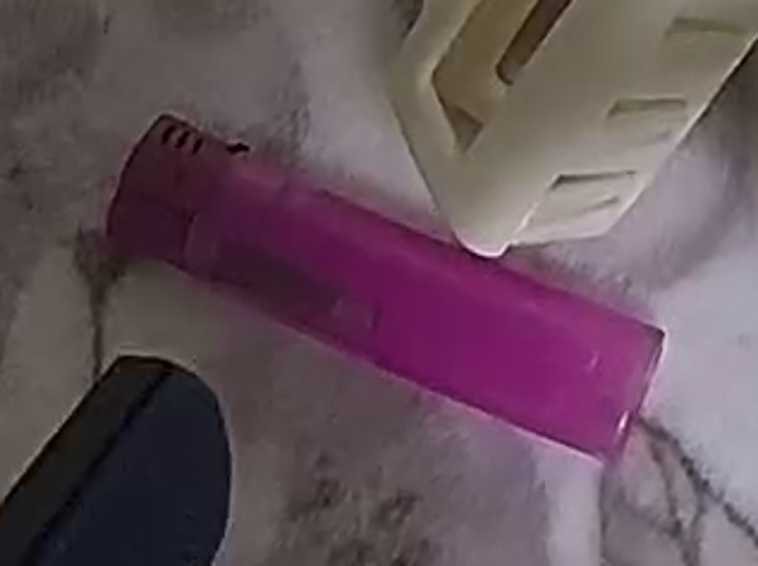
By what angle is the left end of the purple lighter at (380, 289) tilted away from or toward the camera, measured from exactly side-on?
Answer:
16° away
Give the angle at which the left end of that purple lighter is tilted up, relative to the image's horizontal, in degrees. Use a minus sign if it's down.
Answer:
24
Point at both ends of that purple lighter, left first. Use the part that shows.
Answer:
(124, 166) and (642, 401)
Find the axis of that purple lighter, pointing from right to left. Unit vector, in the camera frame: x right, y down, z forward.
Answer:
x=-0.88, y=-0.39, z=0.27
